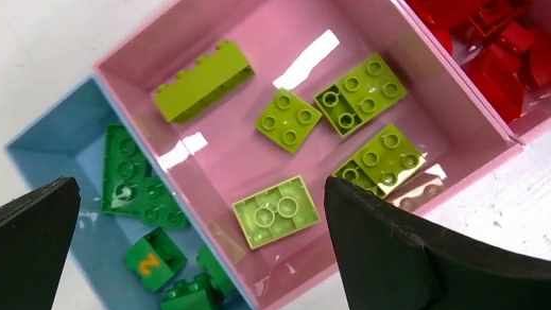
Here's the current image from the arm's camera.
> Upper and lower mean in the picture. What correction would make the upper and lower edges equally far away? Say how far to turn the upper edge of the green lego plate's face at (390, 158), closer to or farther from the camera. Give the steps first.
Normal (right, down, forward): (-0.04, 0.02, -1.00)
Result: Turn it farther from the camera by 1°.
